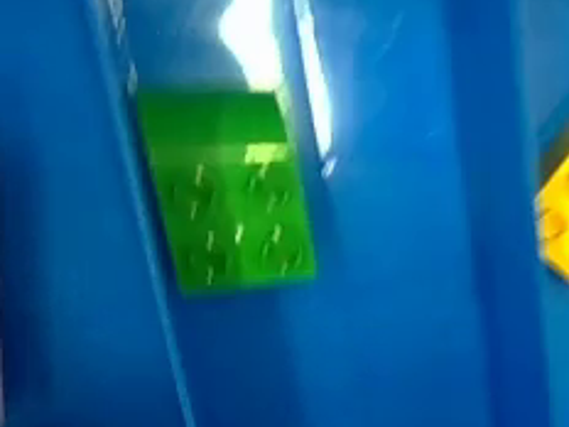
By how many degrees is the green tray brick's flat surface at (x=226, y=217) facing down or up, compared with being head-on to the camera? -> down by 6 deg
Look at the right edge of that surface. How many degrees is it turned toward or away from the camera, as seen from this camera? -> away from the camera by 4 deg
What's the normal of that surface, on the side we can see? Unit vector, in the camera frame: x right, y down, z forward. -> (0.12, 0.10, -0.99)
